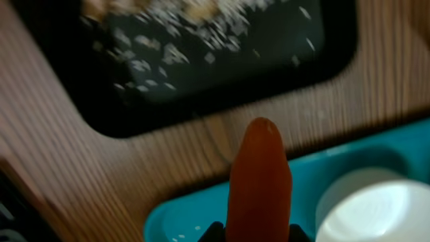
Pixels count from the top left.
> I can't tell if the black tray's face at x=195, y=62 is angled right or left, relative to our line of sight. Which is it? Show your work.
Normal (right, down, forward): (-0.08, 0.38, -0.92)
Result: Left.
